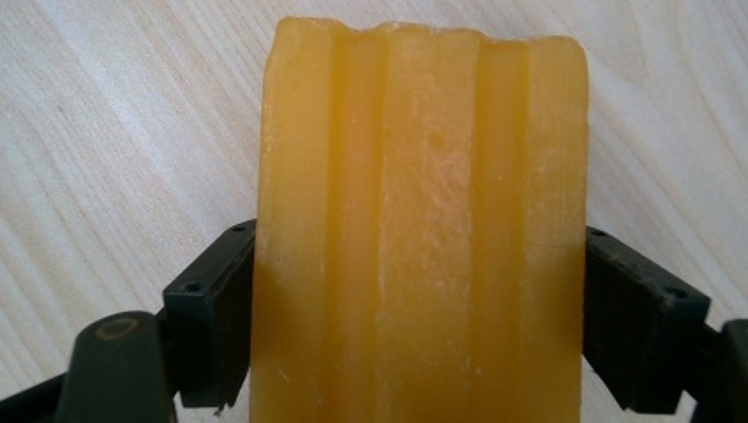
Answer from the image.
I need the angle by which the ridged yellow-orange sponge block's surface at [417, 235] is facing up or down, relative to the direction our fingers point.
19 degrees up
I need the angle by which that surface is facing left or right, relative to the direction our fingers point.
1 degree right
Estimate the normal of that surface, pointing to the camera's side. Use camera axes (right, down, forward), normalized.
(0.03, -0.02, -1.00)
